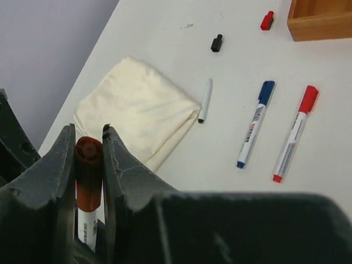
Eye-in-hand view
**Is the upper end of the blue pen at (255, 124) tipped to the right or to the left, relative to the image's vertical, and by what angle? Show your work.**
Ends: upper (270, 80); lower (240, 168)
Result: 19 degrees right

